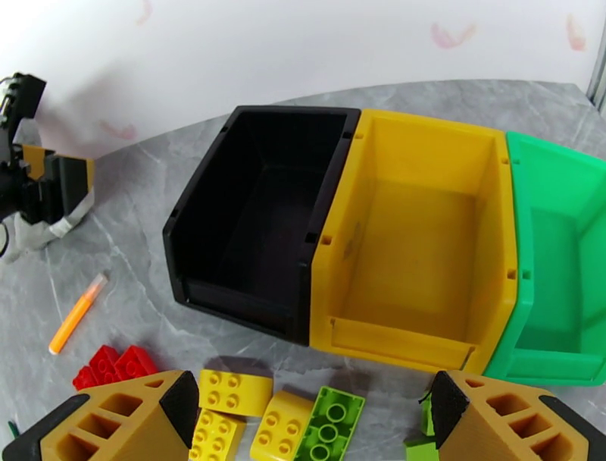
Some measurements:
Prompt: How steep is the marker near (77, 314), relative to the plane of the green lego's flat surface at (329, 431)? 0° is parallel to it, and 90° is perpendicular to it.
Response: 0 deg.

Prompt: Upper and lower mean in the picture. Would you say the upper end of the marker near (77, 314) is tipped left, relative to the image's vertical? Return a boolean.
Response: False

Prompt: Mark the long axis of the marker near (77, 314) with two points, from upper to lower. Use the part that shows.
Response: (105, 274) and (51, 353)

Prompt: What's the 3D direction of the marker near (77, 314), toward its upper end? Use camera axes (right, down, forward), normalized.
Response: [0.62, -0.73, 0.28]

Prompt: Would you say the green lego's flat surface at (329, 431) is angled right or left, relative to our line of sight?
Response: Left.

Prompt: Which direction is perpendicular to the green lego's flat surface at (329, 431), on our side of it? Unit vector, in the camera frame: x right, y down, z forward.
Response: [-0.23, -0.51, -0.83]

